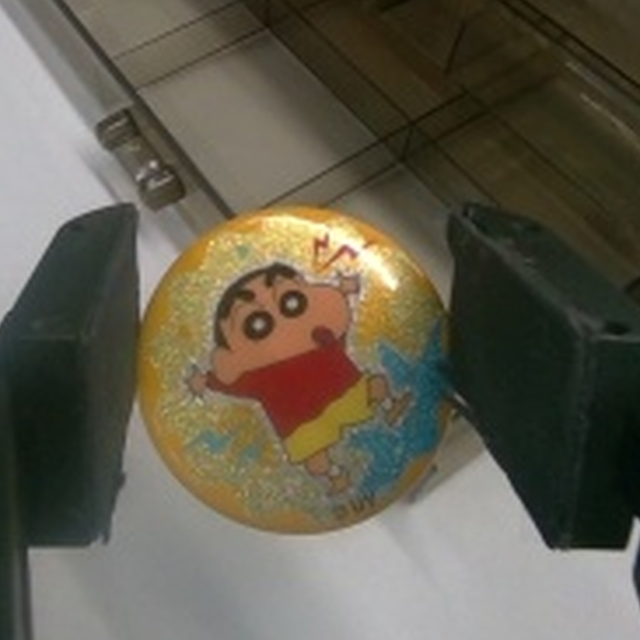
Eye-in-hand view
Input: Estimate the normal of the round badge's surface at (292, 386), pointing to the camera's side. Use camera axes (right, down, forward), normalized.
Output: [0.08, -0.05, -1.00]
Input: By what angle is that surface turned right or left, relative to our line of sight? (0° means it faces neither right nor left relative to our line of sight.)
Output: 2 degrees right
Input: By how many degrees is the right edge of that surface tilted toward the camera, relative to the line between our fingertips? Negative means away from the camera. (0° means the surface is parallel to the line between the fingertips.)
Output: 3
